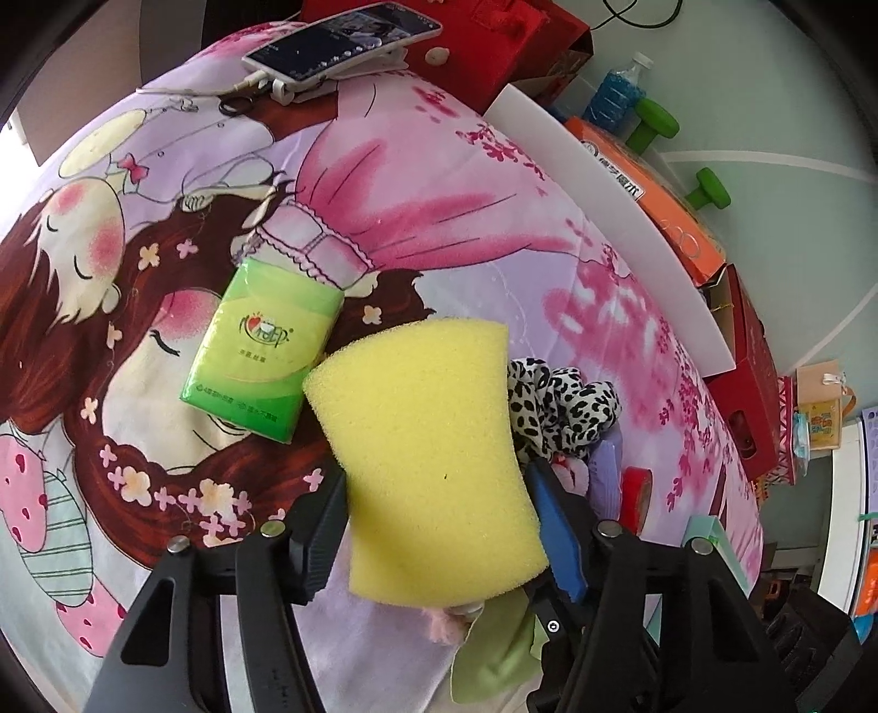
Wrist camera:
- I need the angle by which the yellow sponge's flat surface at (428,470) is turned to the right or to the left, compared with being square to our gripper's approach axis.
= 12° to the left
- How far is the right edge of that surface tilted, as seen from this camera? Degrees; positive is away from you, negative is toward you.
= -11
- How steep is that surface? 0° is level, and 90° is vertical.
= 35°
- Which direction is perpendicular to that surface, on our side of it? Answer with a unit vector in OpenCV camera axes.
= x=-0.17, y=-0.22, z=-0.96
